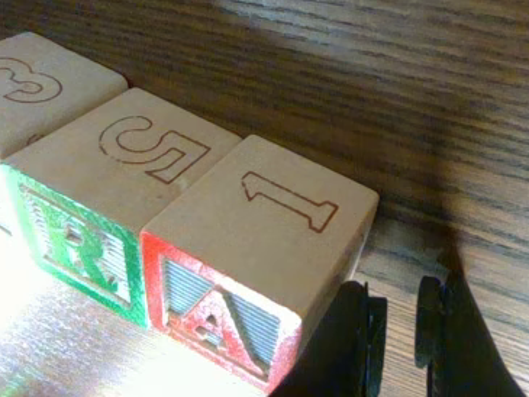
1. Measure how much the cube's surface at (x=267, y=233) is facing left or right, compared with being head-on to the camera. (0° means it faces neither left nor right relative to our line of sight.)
5° right
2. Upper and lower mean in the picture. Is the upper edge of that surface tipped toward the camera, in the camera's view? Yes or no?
no
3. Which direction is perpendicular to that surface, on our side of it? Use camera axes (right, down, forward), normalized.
[0.06, -0.66, -0.75]
